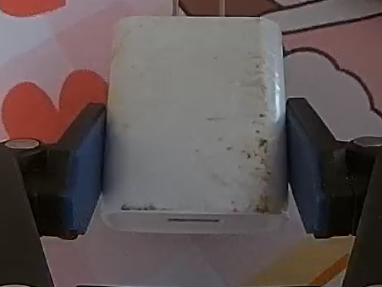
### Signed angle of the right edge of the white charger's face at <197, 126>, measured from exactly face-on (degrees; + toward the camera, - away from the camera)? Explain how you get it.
Normal (right, down, forward): (-0.04, -0.29, -0.96)
Result: 2

